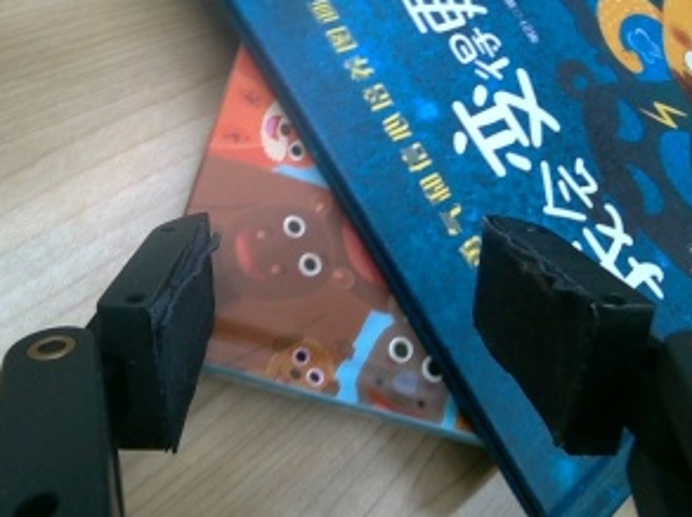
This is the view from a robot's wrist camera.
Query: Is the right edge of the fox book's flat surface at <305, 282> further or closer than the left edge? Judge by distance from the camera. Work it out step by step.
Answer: Normal (right, down, forward): [0.41, -0.29, -0.86]
Result: Further.
